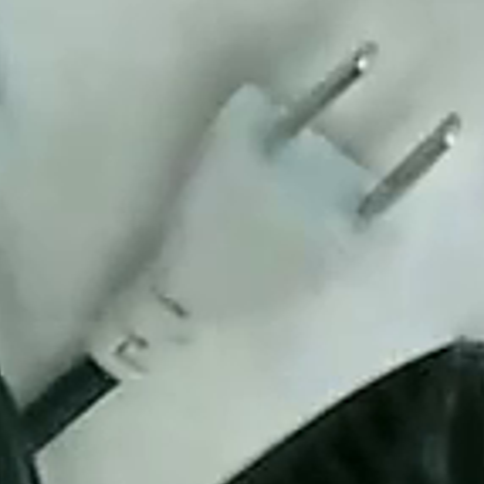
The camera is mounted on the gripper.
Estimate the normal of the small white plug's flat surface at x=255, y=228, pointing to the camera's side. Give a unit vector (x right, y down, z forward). x=-0.17, y=0.52, z=-0.84
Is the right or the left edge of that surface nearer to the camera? the right edge
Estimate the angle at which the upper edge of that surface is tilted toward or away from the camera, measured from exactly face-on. 31° toward the camera
